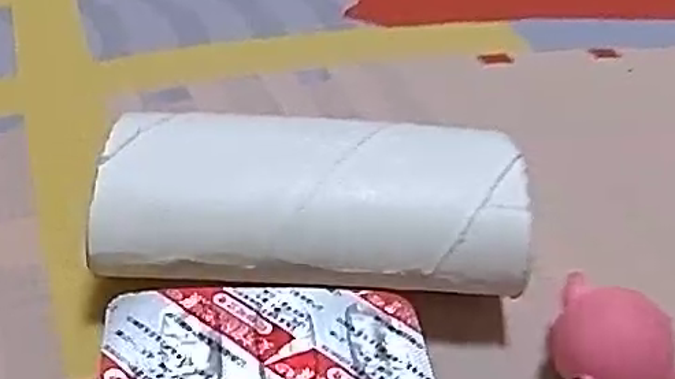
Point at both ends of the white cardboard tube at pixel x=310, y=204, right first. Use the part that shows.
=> x=534, y=221 and x=86, y=195
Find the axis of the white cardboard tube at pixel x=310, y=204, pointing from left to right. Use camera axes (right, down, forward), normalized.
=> [1.00, 0.06, 0.05]
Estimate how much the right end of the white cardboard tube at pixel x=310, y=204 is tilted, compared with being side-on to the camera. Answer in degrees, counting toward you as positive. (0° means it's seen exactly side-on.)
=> -1
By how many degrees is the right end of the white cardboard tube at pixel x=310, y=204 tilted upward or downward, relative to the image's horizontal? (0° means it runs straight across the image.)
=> 3° downward
